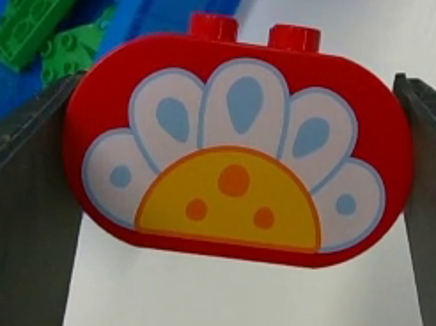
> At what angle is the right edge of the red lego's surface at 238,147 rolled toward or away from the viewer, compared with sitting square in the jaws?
Away by 2 deg.
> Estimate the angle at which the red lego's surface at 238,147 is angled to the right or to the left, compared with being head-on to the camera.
Left by 1 deg.
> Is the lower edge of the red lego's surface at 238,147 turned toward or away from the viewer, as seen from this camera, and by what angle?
Away by 8 deg.
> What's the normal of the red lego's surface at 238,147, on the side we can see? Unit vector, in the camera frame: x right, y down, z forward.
(-0.04, 0.16, -0.99)
